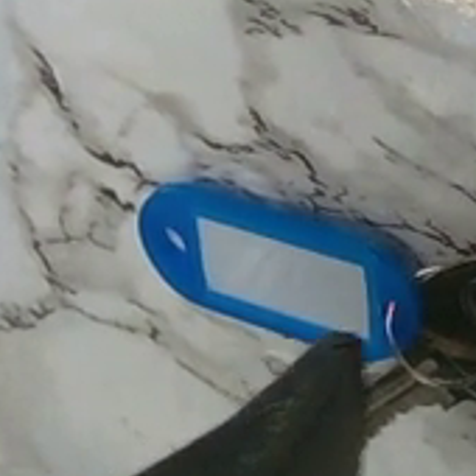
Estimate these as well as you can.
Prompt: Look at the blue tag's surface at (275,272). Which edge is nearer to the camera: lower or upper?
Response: the upper edge

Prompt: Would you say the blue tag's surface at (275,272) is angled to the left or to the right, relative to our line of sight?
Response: to the left

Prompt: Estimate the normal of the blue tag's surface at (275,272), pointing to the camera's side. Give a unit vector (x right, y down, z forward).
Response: [-0.58, 0.48, -0.66]

